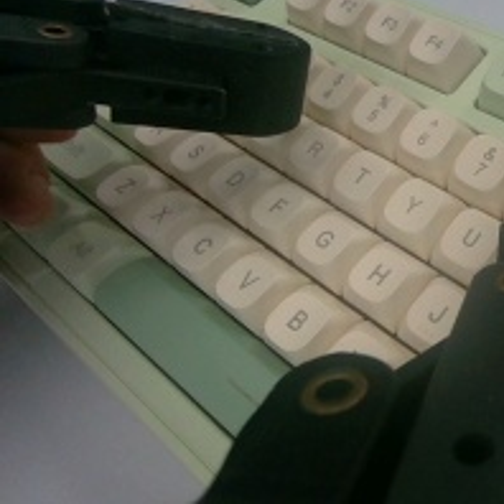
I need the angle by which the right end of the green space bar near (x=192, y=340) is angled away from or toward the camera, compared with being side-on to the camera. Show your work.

Ends: right (x=263, y=406); left (x=116, y=269)
Axis, left to right (right, down, forward): [0.55, 0.47, -0.69]
Result: Toward by 43°

